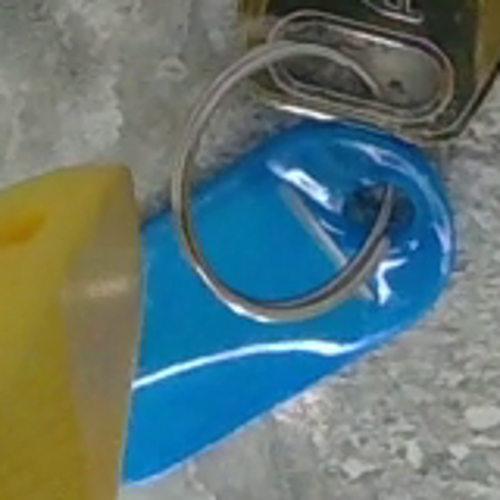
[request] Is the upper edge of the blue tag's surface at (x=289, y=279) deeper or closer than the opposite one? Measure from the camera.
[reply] Closer.
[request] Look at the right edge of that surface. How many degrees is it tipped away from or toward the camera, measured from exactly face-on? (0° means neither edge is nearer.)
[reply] 3° toward the camera.
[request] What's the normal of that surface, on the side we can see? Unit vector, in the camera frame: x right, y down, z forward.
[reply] [-0.07, 0.45, -0.89]
